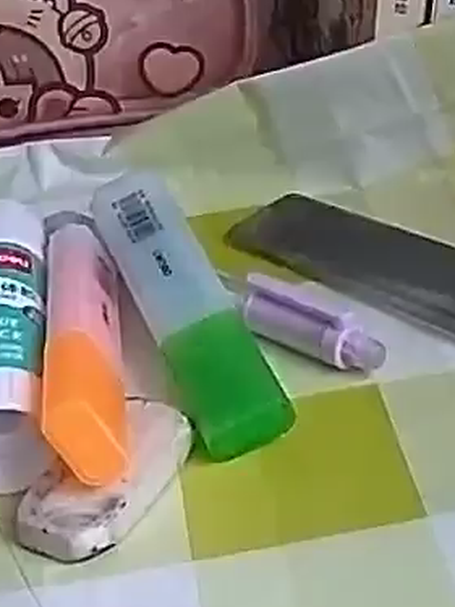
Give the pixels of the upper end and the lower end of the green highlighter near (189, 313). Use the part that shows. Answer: (120, 179) and (257, 448)
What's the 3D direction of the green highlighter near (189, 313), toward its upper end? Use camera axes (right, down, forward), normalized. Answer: [-0.34, -0.61, 0.72]
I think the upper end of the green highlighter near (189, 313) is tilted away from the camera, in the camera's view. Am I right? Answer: yes
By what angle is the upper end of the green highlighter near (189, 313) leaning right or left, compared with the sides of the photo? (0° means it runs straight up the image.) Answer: 27° left
